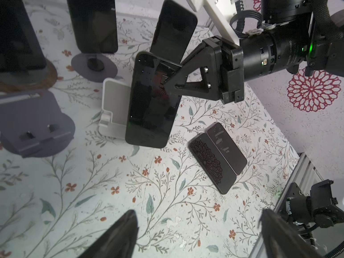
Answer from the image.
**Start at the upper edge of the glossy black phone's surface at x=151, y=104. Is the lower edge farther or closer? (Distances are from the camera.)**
farther

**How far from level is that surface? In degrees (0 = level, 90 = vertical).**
74 degrees

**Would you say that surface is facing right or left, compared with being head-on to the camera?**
right

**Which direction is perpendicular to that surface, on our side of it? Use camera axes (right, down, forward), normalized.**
x=0.26, y=0.72, z=-0.64

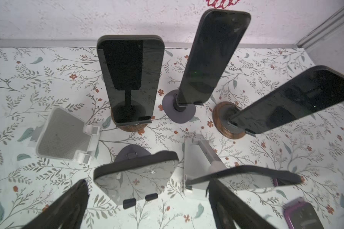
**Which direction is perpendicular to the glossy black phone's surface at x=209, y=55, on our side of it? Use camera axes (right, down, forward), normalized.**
x=0.26, y=0.74, z=-0.62

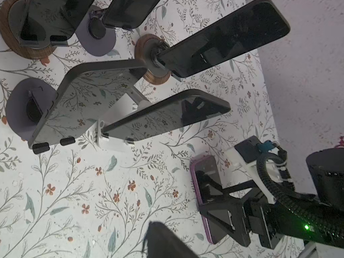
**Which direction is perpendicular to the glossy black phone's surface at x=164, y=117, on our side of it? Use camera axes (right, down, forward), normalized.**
x=0.12, y=0.94, z=-0.31

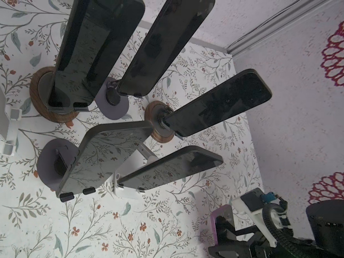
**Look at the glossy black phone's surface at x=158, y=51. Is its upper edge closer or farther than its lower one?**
closer

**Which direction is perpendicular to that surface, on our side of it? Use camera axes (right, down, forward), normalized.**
x=0.46, y=0.79, z=-0.41

